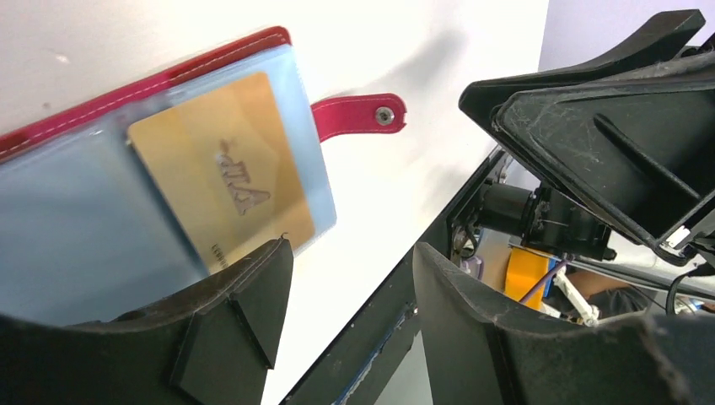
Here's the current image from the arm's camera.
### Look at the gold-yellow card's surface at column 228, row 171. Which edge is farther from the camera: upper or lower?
The lower edge

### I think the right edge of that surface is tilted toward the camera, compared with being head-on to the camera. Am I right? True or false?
False

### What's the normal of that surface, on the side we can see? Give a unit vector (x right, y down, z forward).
[0.75, 0.27, -0.60]

